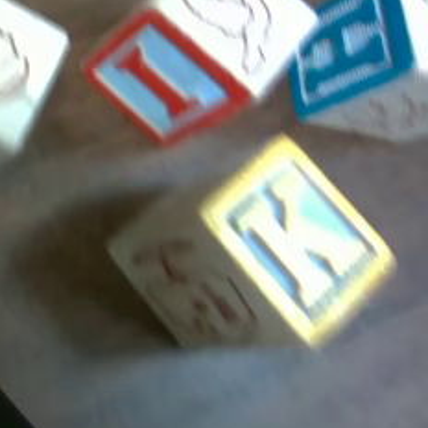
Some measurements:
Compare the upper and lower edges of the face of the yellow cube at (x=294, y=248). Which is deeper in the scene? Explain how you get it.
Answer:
Normal (right, down, forward): [0.64, -0.26, -0.73]
Result: Upper.
